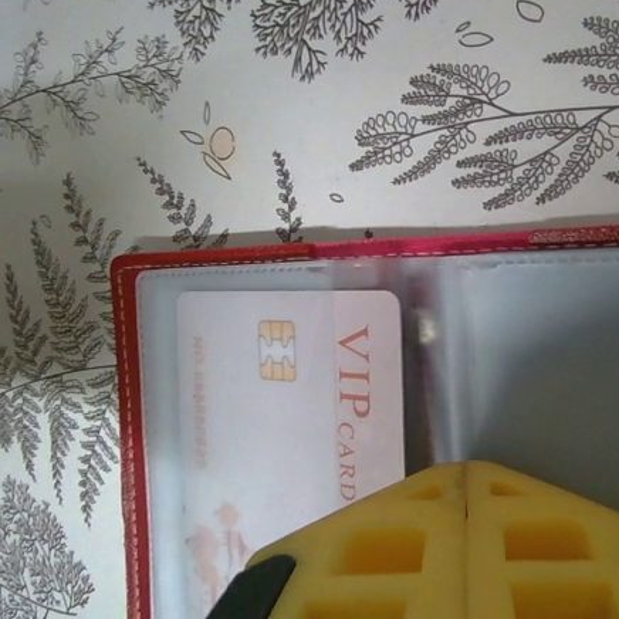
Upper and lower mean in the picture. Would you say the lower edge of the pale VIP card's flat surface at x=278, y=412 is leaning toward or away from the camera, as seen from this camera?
Away.
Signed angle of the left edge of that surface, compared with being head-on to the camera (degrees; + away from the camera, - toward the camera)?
43
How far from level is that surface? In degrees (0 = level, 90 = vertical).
1 degree.
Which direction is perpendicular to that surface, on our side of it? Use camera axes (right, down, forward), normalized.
[-0.63, 0.09, -0.77]
